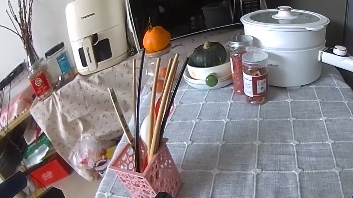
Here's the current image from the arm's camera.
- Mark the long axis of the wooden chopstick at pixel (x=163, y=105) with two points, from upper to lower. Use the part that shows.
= (x=177, y=53) and (x=152, y=157)
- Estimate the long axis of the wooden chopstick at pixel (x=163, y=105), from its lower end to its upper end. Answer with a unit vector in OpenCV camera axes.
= x=0.25, y=-0.96, z=-0.09
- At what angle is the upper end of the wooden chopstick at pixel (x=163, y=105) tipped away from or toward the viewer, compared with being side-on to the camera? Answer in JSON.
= {"direction": "toward", "degrees": 8}
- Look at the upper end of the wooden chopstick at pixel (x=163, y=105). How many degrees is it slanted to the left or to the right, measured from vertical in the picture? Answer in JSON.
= {"direction": "right", "degrees": 14}
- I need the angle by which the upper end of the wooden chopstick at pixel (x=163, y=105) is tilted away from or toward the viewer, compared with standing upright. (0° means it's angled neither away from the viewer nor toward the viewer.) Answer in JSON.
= {"direction": "away", "degrees": 19}
